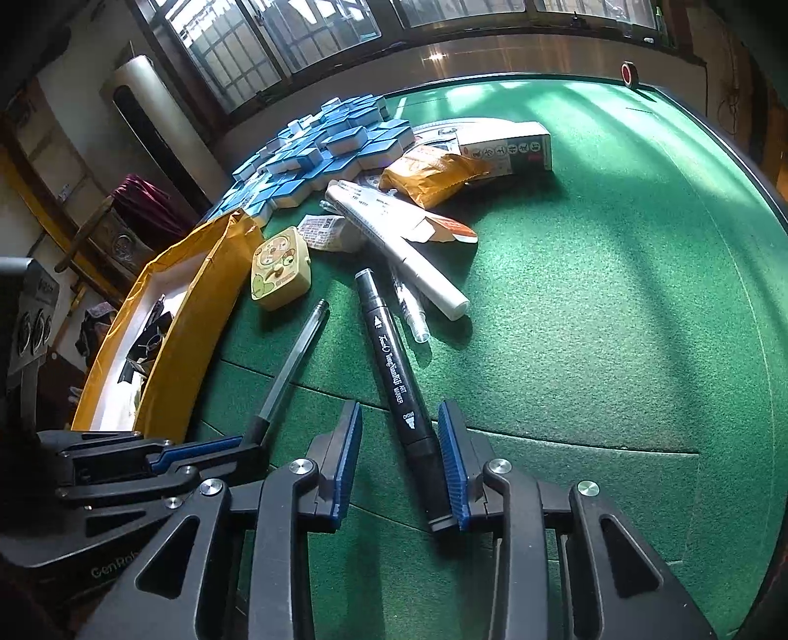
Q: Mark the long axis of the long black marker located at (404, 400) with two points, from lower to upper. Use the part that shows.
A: (446, 528) and (364, 269)
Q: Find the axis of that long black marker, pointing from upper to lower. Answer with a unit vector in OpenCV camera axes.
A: [0.26, 0.76, -0.60]
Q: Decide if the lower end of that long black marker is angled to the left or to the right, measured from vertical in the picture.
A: To the right
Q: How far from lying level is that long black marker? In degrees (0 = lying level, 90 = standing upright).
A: 4 deg
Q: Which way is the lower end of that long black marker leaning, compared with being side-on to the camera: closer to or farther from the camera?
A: Closer to the camera
